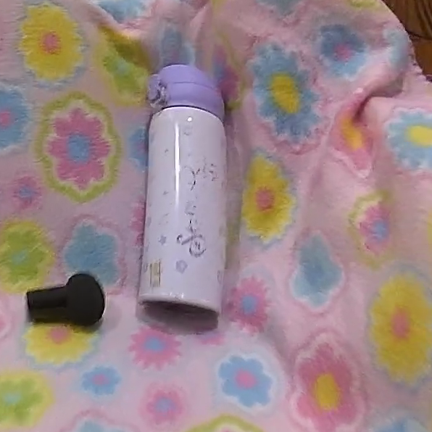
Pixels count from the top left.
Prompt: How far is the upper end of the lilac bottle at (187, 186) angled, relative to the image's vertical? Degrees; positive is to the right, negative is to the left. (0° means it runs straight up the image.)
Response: 1

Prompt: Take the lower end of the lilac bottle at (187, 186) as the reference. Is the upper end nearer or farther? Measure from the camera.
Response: farther

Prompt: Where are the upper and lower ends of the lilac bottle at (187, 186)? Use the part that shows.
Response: (184, 65) and (179, 307)

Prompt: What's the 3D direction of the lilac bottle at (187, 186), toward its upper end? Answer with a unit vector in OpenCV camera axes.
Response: [0.06, -0.94, 0.33]

